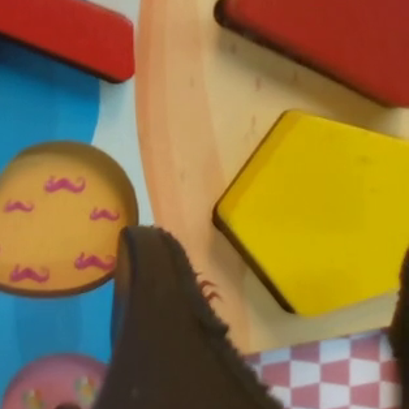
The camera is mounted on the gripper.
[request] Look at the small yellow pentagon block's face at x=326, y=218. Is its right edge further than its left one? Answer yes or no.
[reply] Yes.
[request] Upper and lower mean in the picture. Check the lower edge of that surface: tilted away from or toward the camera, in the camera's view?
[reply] Away from the camera.
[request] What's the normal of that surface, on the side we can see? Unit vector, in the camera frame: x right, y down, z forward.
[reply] (0.13, 0.19, -0.97)
